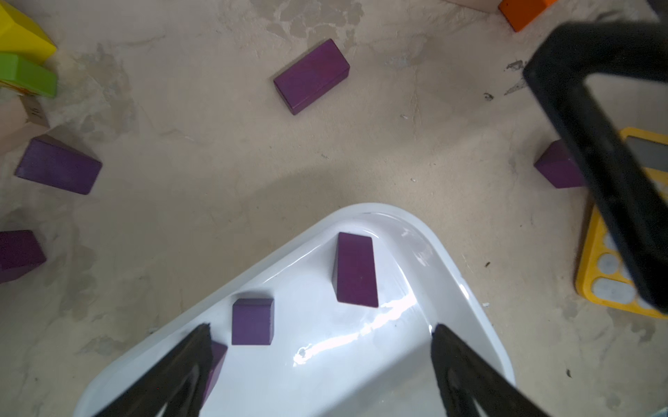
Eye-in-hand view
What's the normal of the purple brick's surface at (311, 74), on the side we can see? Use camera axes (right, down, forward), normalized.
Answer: [0.07, -0.01, -1.00]
